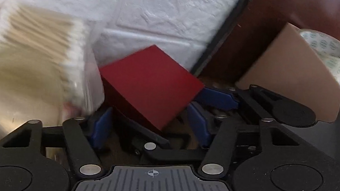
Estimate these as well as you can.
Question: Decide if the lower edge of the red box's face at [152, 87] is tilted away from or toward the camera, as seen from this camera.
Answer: toward the camera

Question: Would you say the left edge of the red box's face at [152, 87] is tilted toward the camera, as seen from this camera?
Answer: yes

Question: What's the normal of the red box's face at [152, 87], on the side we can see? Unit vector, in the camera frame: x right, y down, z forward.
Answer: (0.43, -0.60, -0.68)

